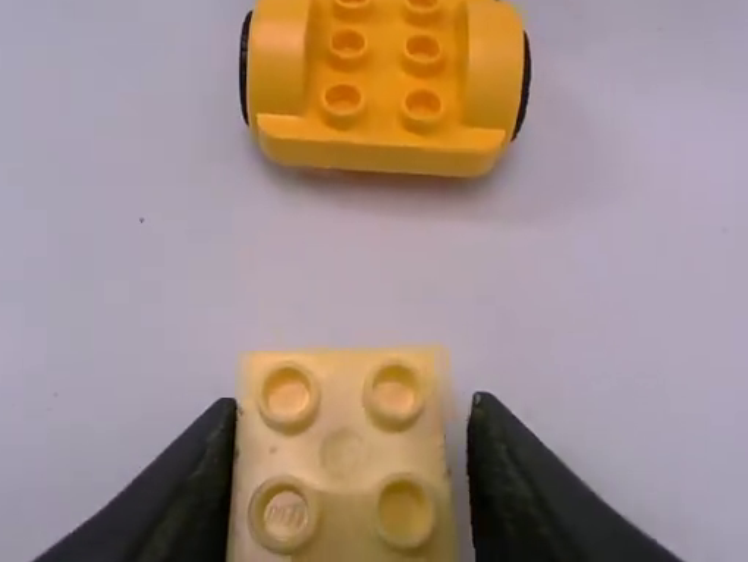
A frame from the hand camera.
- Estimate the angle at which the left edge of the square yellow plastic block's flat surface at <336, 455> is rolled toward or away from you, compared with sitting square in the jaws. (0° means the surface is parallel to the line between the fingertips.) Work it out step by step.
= Normal (right, down, forward): x=0.08, y=-0.42, z=-0.91
Line between the fingertips: x=1.00, y=-0.01, z=0.02
Result: 4 degrees toward me
